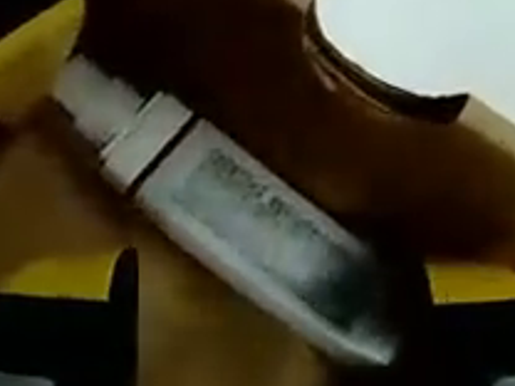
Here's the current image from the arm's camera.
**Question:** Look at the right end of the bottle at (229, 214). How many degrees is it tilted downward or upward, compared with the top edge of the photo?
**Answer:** 40 deg downward.

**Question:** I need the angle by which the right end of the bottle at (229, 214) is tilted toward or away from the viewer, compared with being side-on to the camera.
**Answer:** 3 deg away from the viewer.

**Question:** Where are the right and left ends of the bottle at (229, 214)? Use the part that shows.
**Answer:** (403, 346) and (67, 66)

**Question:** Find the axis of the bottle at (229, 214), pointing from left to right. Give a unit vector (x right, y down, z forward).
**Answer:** [0.76, 0.65, 0.06]

